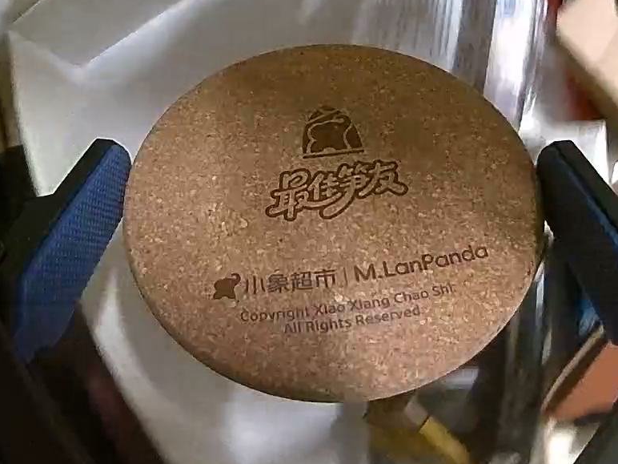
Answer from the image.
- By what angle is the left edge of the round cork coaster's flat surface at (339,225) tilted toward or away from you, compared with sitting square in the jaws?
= 1 deg away from me
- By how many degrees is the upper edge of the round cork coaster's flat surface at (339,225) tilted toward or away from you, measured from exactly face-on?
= 15 deg away from me
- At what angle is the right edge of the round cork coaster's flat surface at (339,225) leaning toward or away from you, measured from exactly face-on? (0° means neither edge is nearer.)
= 0 deg
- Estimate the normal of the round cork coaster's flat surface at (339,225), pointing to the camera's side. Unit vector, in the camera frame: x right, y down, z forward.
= (-0.06, -0.25, -0.97)
